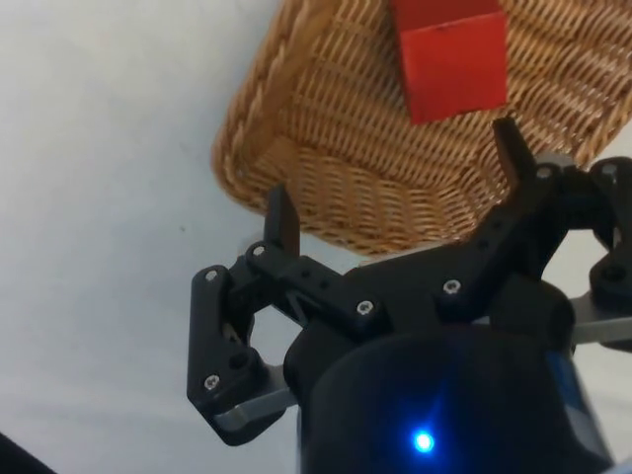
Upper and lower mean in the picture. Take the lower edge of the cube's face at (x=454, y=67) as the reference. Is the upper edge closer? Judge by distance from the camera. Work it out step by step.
Normal (right, down, forward): [0.03, 0.65, -0.76]
Result: Yes.
